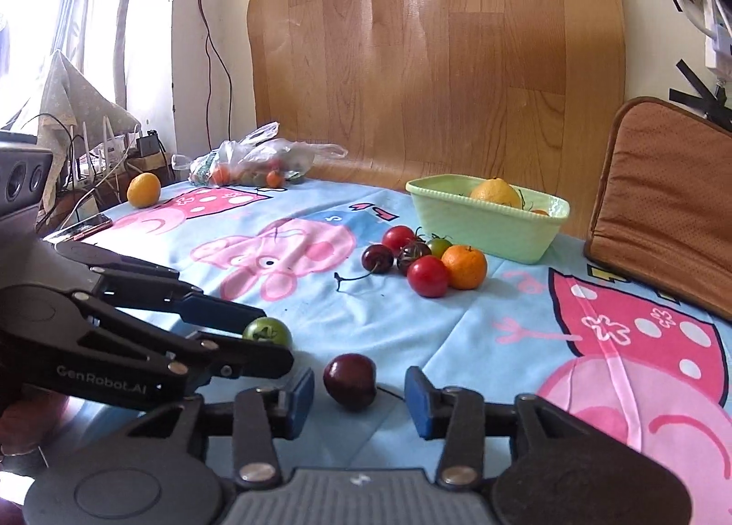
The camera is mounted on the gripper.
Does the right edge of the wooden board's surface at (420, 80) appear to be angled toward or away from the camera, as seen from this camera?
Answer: Toward.
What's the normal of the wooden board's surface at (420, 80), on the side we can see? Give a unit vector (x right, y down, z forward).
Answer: [-0.60, 0.42, -0.69]
